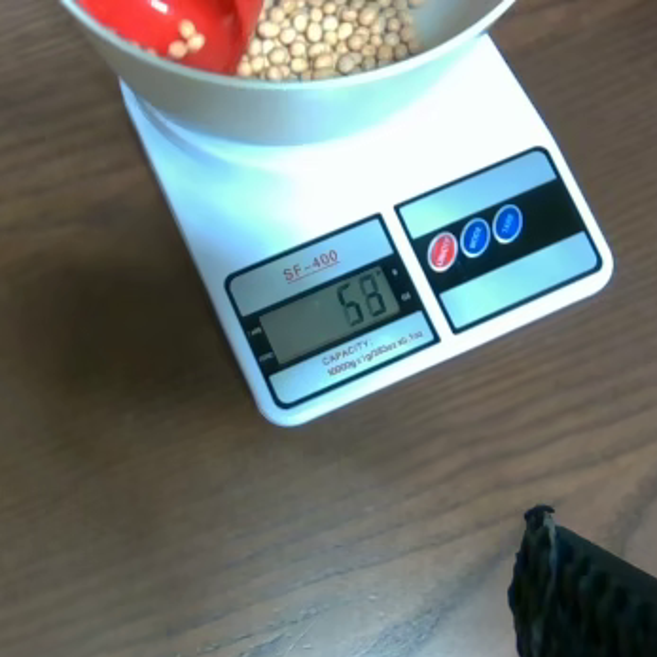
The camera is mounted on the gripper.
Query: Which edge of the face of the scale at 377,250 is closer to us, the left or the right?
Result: The left edge
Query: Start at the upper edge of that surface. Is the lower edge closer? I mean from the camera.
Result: Yep
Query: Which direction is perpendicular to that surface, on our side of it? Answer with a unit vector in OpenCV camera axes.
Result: [0.16, -0.16, -0.97]
